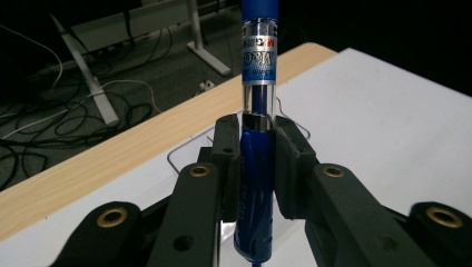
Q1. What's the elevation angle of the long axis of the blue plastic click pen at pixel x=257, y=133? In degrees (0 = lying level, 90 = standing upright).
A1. 45 degrees

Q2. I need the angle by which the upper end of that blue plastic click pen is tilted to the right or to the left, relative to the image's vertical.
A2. 1 degree right

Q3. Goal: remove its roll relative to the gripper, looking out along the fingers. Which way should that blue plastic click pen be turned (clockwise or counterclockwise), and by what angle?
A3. Turn it 1 degree CCW

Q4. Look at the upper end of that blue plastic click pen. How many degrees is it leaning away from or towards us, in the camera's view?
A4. 4 degrees towards

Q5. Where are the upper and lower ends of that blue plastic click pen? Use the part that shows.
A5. x=259, y=0 and x=255, y=265

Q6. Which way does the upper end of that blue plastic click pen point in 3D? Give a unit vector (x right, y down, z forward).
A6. (0.01, -1.00, -0.05)

